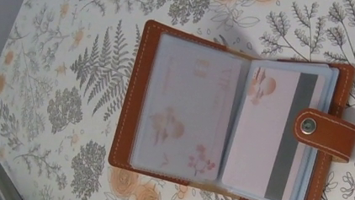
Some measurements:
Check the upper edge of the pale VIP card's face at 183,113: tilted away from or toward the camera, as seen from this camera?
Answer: away from the camera
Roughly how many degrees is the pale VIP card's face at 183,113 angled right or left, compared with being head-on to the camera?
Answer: right by 4°
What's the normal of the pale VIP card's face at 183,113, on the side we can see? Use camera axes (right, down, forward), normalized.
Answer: x=0.05, y=-0.19, z=-0.98
